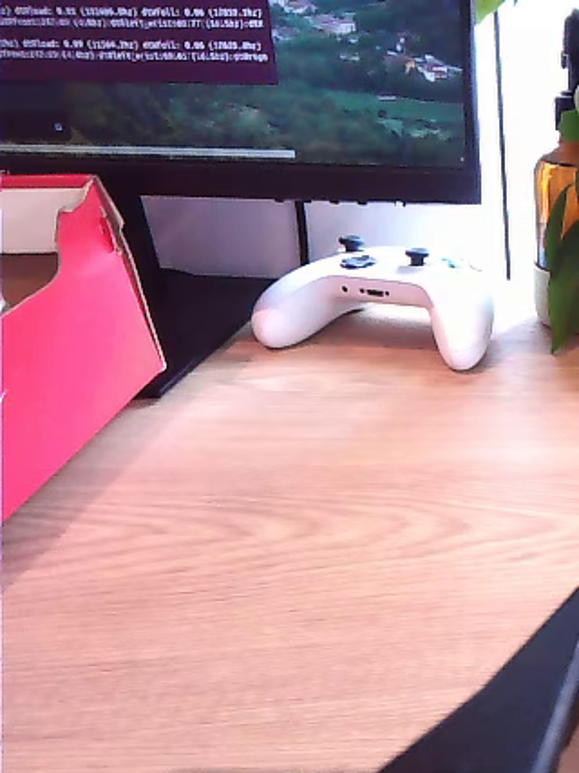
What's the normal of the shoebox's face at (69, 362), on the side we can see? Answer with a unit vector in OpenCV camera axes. x=0.93, y=0.04, z=-0.37
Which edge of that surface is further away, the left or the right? the right edge
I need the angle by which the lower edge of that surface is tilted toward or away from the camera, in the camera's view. away from the camera by 3 degrees
